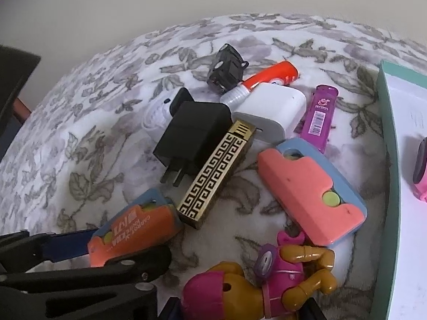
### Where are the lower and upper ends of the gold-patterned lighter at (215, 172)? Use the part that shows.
(184, 223) and (249, 123)

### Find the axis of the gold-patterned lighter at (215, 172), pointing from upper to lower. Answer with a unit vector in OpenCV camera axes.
[-0.49, 0.75, -0.43]

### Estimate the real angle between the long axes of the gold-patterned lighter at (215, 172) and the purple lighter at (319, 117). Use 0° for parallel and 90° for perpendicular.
7°

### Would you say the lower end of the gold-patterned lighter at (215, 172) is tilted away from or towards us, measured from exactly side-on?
towards

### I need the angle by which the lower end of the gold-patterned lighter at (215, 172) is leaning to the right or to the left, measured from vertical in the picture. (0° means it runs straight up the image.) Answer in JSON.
{"direction": "left", "degrees": 33}

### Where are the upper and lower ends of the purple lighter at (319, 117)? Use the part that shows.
(326, 85) and (311, 149)

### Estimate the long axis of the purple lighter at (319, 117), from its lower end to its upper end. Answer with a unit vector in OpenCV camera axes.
[0.38, -0.80, 0.46]

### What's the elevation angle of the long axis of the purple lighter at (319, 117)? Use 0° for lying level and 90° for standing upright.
1°

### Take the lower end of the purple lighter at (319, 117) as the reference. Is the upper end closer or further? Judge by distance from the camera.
further

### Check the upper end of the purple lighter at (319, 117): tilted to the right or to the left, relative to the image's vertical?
right

